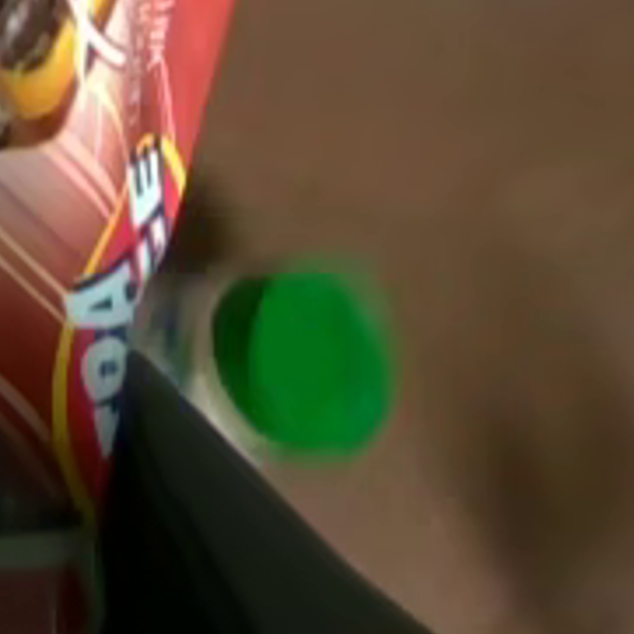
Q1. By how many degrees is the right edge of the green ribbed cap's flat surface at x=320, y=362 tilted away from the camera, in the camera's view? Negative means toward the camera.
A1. 46

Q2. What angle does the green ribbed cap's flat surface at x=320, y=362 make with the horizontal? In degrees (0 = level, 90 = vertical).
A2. 1 degree

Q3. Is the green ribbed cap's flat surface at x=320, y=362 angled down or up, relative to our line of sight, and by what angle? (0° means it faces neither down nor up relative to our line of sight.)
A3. up by 6 degrees

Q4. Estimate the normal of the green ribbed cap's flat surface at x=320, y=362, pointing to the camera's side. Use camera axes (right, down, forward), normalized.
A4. (0.71, -0.10, -0.69)

